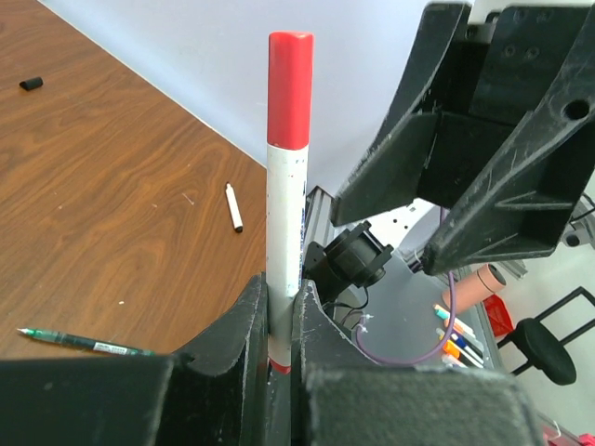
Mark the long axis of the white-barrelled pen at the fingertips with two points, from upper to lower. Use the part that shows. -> column 292, row 31 and column 279, row 372
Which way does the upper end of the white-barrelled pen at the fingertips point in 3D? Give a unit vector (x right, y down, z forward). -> (0.05, -0.91, -0.40)
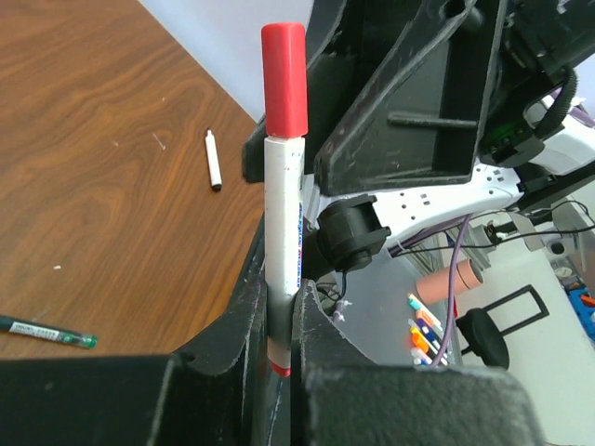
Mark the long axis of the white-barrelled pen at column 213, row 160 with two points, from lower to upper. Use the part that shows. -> column 217, row 191 and column 208, row 128
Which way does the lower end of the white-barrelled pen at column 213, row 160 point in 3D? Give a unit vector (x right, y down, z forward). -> (0.22, 0.85, -0.48)
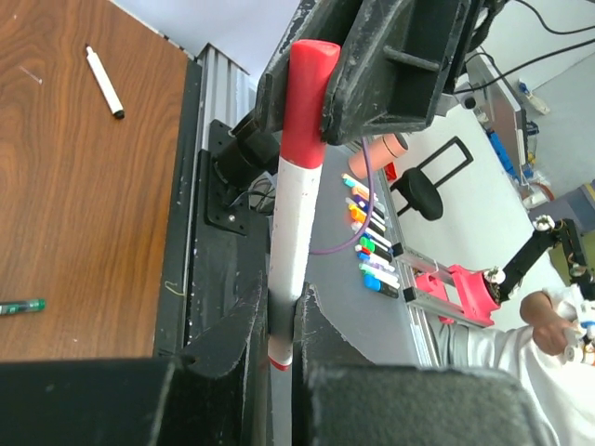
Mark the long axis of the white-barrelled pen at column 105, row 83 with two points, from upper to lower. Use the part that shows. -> column 86, row 45 and column 121, row 118
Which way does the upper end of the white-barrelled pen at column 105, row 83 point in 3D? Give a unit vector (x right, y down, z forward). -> (-0.47, -0.87, 0.14)
